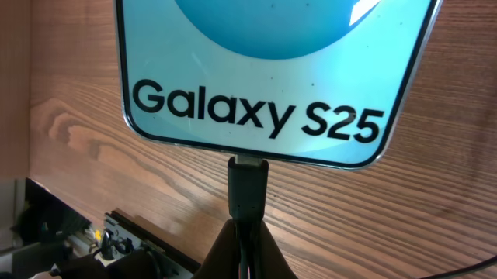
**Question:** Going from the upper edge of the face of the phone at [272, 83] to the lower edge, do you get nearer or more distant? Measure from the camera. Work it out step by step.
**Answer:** Normal (right, down, forward): x=-0.09, y=0.36, z=-0.93
Result: More distant.

